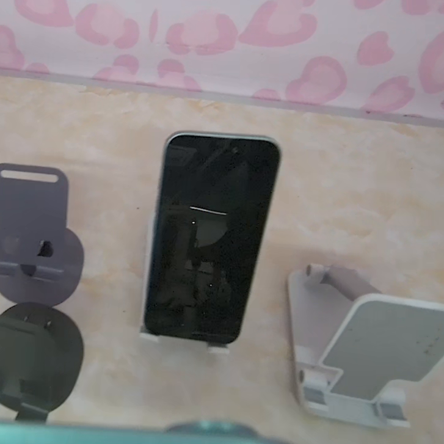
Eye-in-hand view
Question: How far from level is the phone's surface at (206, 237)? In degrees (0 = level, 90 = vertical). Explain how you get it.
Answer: Normal (right, down, forward): [0.14, 0.40, -0.91]
Up: [0.24, -0.56, -0.79]
Result: 58 degrees.

